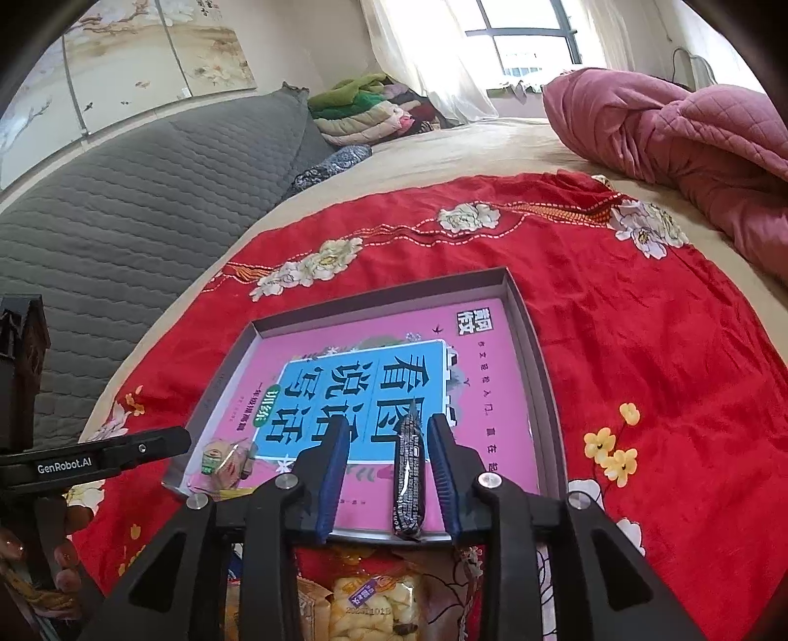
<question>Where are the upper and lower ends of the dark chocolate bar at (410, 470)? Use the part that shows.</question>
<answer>(410, 399) and (410, 540)</answer>
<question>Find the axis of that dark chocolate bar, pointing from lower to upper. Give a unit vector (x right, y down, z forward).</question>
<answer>(0.02, -0.70, 0.72)</answer>
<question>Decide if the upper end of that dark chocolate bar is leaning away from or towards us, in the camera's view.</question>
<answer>away</answer>
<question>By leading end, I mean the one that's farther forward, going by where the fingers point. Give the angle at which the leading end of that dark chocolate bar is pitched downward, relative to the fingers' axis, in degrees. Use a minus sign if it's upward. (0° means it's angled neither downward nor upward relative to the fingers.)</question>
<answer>-34</answer>
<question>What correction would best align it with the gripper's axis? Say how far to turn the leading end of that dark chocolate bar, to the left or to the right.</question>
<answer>turn it 2° left</answer>
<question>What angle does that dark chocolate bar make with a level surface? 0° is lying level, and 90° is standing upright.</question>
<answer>4°</answer>
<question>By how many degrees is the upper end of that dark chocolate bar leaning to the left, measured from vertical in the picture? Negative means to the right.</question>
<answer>0</answer>
